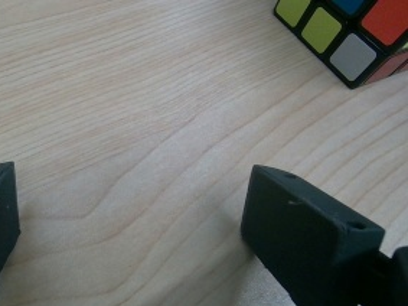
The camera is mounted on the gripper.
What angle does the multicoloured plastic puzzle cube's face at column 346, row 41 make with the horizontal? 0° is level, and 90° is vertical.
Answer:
89°
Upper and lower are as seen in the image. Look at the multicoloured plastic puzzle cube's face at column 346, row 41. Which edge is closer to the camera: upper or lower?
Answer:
upper
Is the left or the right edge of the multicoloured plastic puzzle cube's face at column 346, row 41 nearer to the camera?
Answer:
right
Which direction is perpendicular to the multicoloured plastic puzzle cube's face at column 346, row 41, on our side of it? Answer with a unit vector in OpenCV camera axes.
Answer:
[-0.80, 0.32, -0.50]
